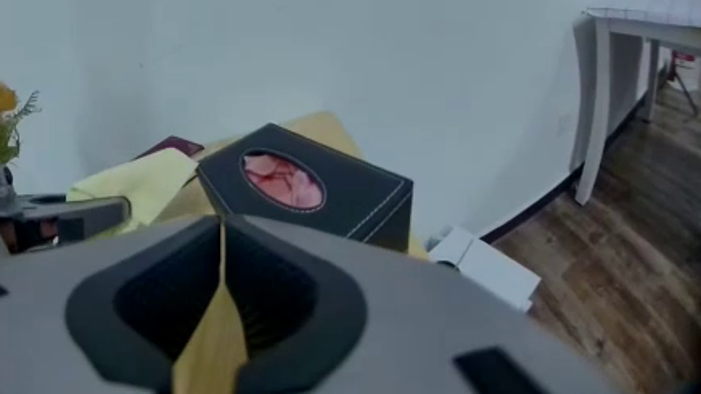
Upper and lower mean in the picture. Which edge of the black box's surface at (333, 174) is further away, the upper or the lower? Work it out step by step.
Normal (right, down, forward): (-0.10, -0.70, -0.71)
Result: upper
